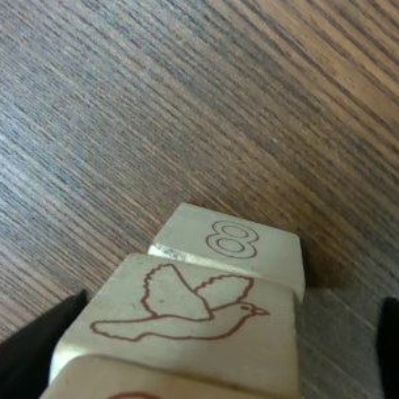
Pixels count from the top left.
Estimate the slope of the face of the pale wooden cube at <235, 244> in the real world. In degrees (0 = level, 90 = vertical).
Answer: 89 deg.
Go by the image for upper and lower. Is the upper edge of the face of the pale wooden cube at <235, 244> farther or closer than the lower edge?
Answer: Farther.
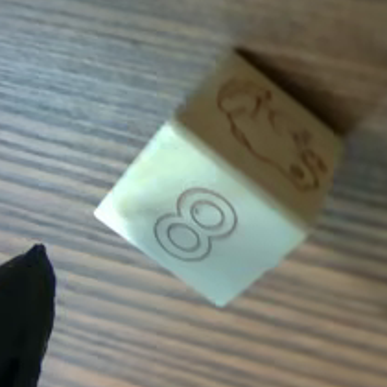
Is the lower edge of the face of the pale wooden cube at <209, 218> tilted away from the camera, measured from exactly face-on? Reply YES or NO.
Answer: YES
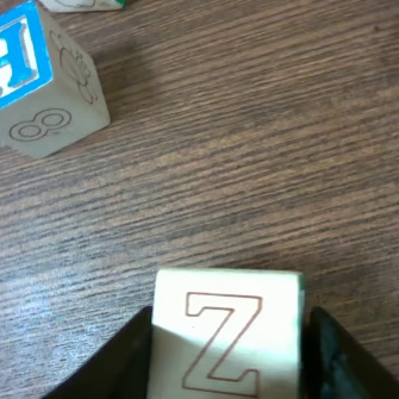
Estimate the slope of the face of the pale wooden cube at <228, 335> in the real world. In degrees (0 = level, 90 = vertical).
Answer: 3 deg.
